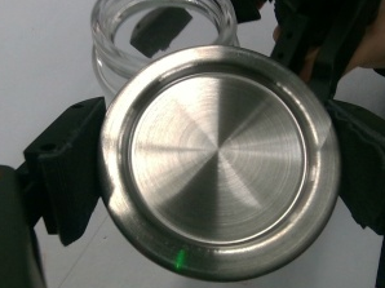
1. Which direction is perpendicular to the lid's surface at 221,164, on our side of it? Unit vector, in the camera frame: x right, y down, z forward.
[-0.02, -0.25, -0.97]
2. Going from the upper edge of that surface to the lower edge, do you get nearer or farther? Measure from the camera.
nearer
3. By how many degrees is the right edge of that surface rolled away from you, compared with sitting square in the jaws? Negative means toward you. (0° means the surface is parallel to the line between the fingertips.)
0
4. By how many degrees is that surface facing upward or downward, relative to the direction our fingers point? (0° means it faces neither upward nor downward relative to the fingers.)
33° up
